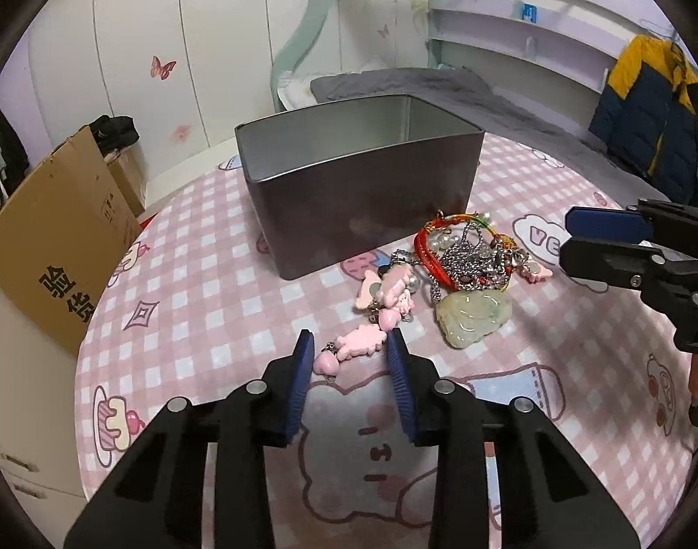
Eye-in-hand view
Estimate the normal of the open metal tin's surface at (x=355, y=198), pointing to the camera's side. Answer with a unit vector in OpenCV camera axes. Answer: x=0.41, y=0.70, z=-0.59
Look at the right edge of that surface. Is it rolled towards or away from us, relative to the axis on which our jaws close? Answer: away
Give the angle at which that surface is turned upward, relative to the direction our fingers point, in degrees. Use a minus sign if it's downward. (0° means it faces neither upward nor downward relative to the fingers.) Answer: -33
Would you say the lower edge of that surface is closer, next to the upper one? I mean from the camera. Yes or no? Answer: no
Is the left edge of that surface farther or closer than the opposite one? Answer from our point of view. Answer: closer
